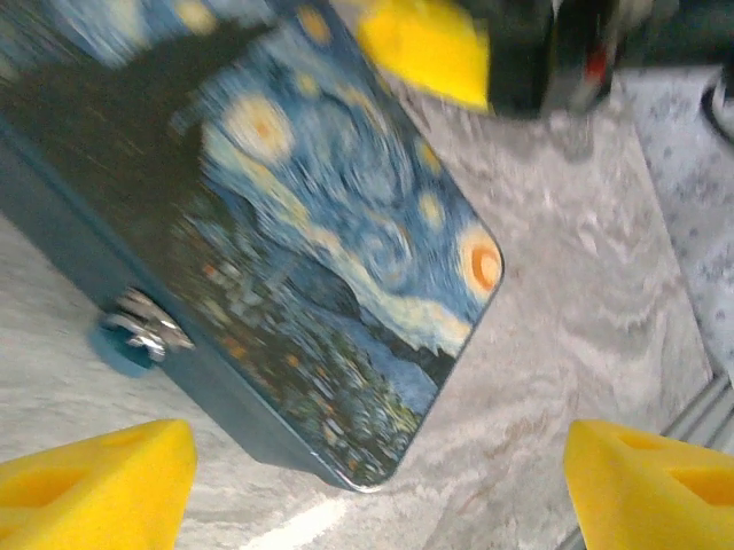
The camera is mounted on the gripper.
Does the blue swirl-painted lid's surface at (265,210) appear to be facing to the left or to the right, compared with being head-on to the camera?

right

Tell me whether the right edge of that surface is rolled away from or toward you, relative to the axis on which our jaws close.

away

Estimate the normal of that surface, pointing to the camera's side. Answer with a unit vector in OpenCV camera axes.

[0.58, -0.21, -0.79]

